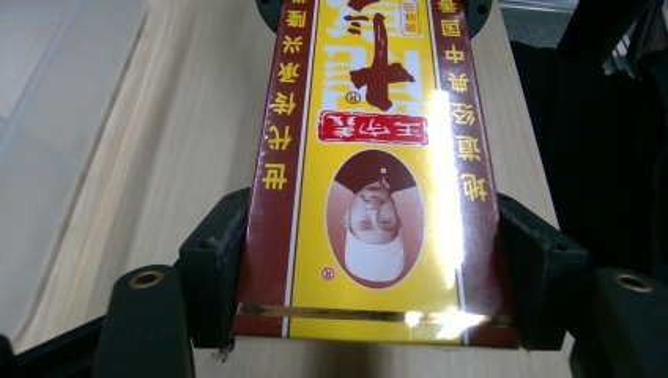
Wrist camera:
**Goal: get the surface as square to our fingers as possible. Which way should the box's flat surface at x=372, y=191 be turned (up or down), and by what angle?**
turn it down by 39 degrees

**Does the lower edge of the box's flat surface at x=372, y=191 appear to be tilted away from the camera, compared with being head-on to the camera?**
nope

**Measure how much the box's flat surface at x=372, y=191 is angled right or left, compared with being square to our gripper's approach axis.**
right by 1 degree

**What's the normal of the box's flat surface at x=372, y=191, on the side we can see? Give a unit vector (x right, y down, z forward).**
[0.02, -0.37, -0.93]

